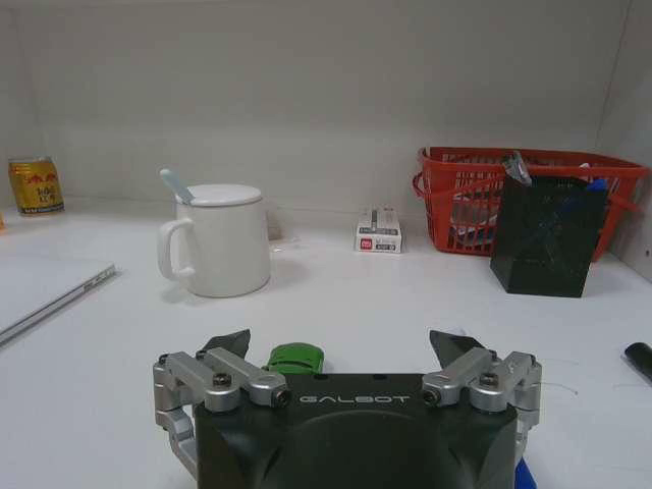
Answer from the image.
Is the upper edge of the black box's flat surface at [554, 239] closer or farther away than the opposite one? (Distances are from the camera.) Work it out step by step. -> Normal (right, down, forward): x=-0.16, y=0.34, z=-0.93
Result: Closer.
